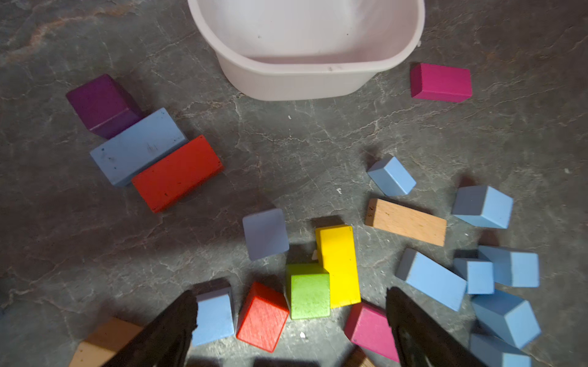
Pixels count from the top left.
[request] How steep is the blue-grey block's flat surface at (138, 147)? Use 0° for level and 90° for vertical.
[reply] 2 deg
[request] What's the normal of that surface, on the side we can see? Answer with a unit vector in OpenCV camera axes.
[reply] (0.21, -0.06, -0.98)
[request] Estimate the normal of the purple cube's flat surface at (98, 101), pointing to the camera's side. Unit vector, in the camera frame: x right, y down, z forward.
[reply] (0.19, -0.07, -0.98)
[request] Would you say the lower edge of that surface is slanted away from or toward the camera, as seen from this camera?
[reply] toward
